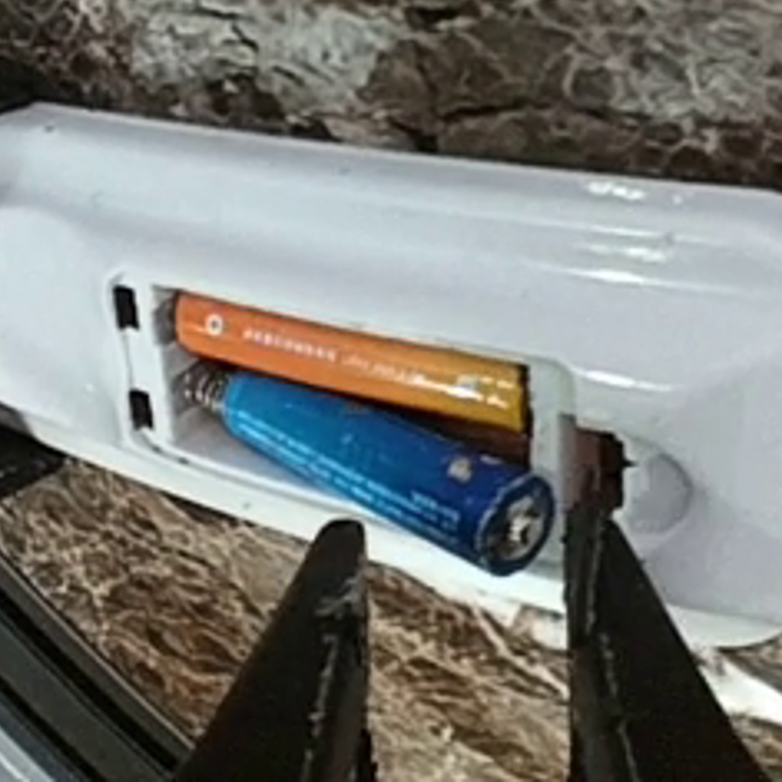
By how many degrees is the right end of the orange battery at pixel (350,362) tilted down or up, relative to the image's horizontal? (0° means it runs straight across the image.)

13° down.

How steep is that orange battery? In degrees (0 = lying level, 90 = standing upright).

1°.

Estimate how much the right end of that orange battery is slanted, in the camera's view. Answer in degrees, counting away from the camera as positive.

-31

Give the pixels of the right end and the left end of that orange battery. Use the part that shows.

(530,399) and (172,319)

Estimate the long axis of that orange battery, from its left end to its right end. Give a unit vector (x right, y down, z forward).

x=0.86, y=0.19, z=-0.47

